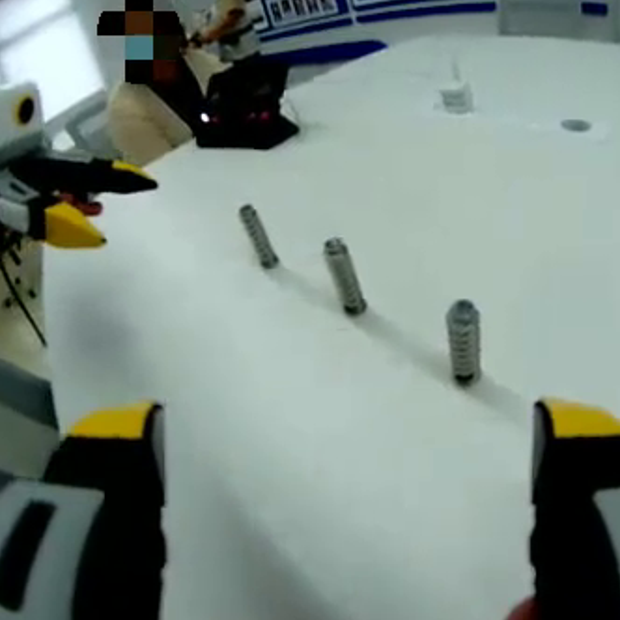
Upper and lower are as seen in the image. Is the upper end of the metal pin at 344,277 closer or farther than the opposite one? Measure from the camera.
closer
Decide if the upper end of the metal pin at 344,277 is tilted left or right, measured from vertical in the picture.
left
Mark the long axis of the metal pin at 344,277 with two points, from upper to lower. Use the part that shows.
332,239 and 357,314
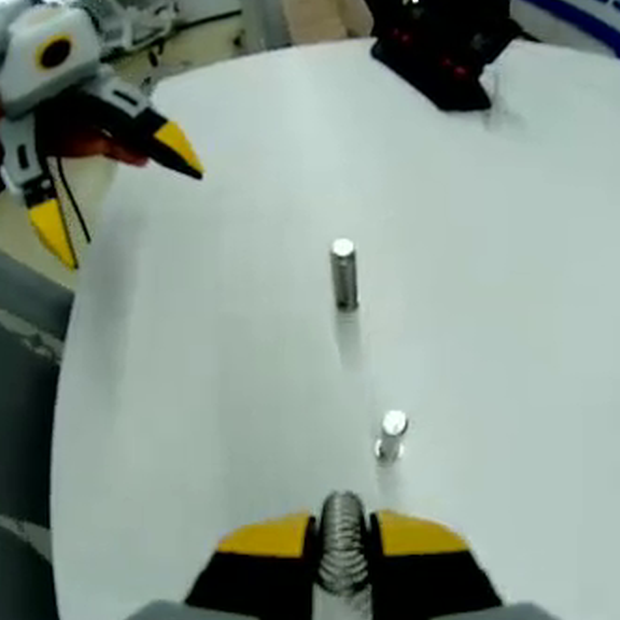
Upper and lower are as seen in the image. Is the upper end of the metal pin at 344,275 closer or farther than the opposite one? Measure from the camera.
closer
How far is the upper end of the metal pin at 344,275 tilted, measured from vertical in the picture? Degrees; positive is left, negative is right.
5
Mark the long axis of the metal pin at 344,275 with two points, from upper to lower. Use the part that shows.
341,239 and 347,311
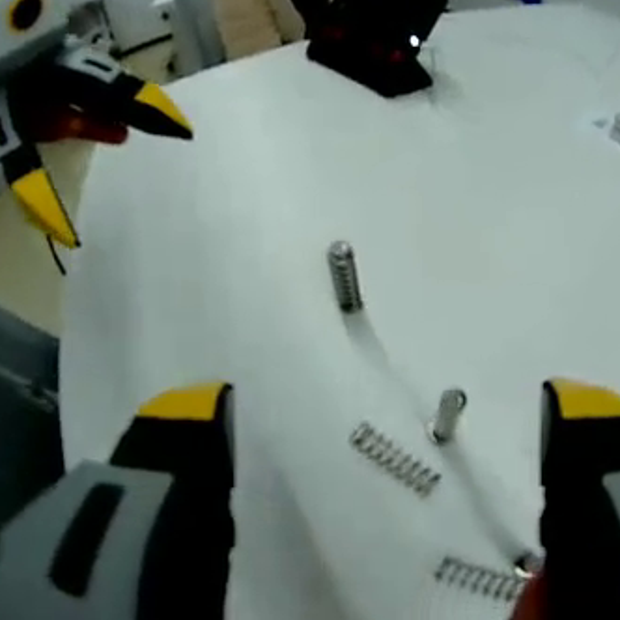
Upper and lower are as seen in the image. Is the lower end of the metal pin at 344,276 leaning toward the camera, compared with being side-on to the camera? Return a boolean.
false
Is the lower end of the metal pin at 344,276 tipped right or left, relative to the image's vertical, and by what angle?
12 degrees right
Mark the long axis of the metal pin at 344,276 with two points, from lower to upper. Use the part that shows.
351,311 and 337,241
